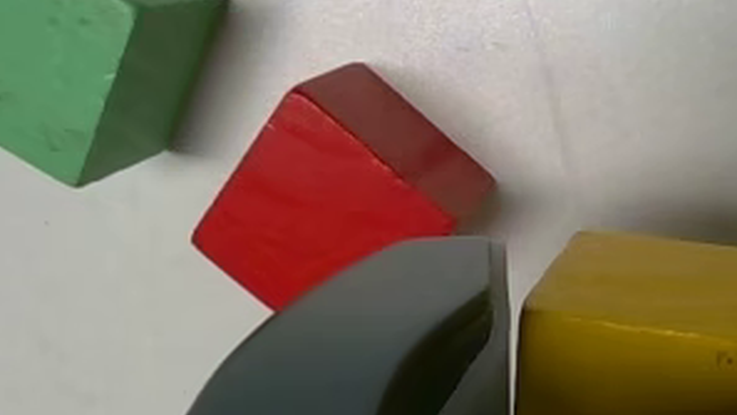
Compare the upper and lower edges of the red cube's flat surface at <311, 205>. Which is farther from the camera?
The lower edge.

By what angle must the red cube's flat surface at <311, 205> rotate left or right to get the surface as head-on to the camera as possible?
Turn it right by 20 degrees.

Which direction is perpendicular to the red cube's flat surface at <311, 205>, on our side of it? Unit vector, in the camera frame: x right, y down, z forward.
[-0.28, 0.26, -0.92]

